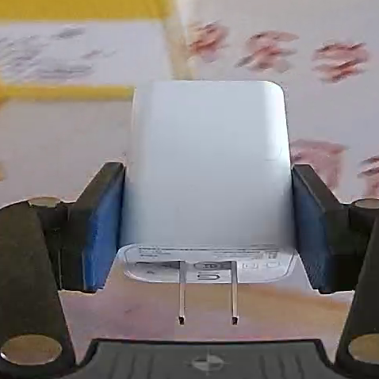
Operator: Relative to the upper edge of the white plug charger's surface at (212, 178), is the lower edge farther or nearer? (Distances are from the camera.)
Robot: nearer
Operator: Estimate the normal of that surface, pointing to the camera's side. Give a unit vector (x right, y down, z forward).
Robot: x=-0.01, y=-0.46, z=-0.89
